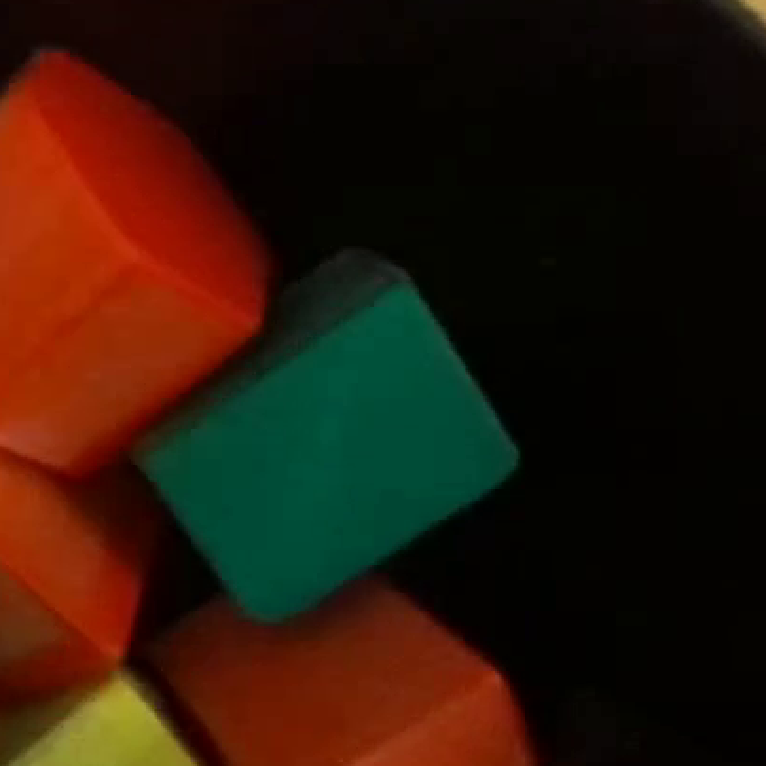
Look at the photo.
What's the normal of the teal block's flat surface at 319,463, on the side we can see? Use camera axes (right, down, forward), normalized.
x=0.19, y=0.28, z=-0.94
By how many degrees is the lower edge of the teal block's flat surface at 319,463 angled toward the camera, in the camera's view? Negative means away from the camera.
-20
